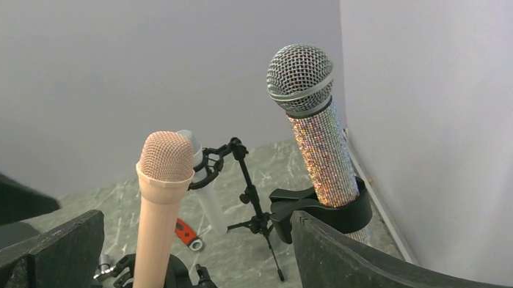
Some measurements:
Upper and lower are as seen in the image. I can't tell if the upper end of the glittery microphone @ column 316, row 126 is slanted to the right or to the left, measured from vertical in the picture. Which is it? Left
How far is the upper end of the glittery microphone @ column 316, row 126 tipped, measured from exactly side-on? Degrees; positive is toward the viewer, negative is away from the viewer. 36
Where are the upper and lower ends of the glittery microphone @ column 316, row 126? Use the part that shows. column 291, row 44 and column 340, row 206
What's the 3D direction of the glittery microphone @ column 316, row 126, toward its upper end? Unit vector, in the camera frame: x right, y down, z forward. [-0.35, -0.77, -0.54]
